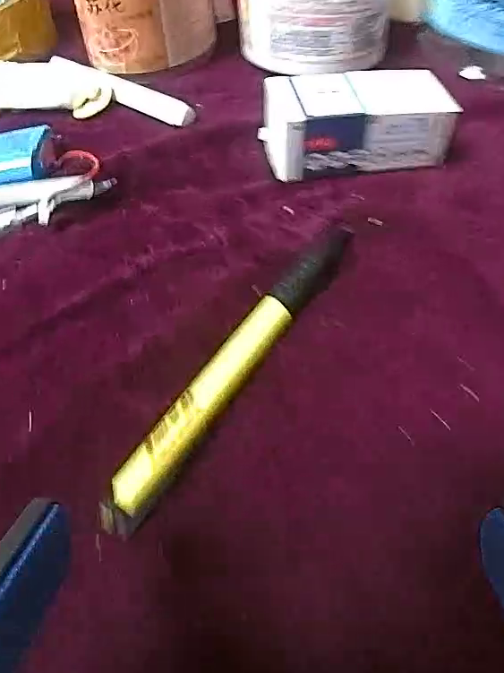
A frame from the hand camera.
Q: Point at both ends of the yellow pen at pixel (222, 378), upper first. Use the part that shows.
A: (344, 229) and (102, 527)
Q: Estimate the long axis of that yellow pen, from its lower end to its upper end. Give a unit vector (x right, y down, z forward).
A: (0.57, -0.69, 0.44)
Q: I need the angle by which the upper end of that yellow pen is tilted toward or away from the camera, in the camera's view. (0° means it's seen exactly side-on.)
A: 24° away
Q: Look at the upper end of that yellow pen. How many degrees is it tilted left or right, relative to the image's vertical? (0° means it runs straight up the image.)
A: 39° right
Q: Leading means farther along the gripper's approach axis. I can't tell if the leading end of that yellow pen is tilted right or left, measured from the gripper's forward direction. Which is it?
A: right
